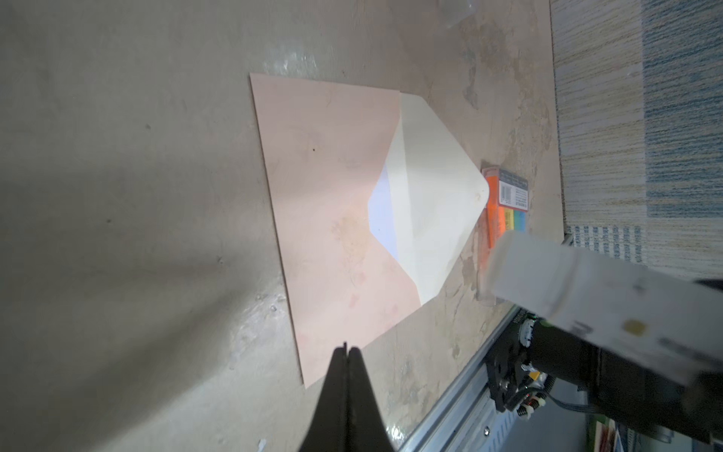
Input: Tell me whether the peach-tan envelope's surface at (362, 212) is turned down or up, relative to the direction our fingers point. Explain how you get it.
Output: Normal (right, down, forward): [0.65, 0.02, -0.76]
Fingers: [-0.06, -0.47, 0.88]
Result: Up.
